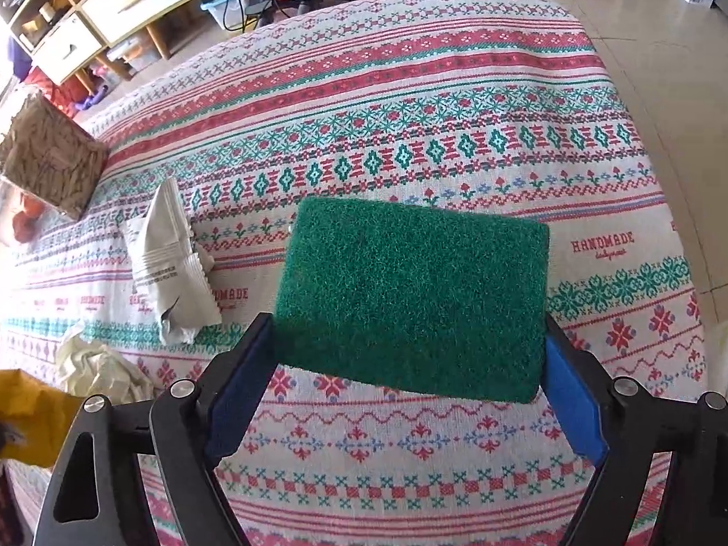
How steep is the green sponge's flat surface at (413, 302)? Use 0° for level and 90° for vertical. 5 deg
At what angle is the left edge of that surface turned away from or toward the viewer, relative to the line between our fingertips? Away from the viewer by 5 deg
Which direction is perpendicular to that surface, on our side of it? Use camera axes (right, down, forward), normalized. [-0.20, -0.19, -0.96]
